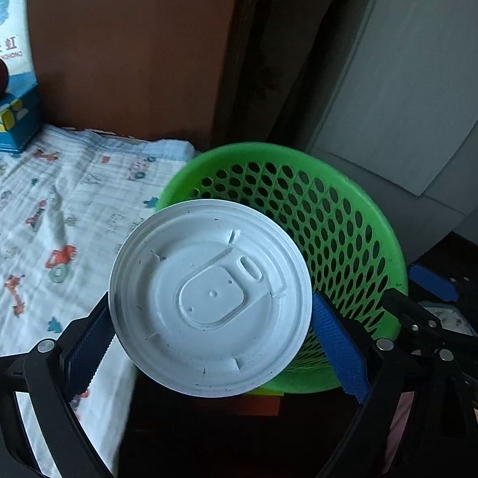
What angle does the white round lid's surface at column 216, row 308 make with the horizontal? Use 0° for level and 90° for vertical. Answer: 10 degrees.
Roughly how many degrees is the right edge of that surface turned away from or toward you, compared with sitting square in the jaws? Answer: Away by 1 degree.
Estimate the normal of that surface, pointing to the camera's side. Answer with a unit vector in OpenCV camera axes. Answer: [0.12, -0.36, -0.92]
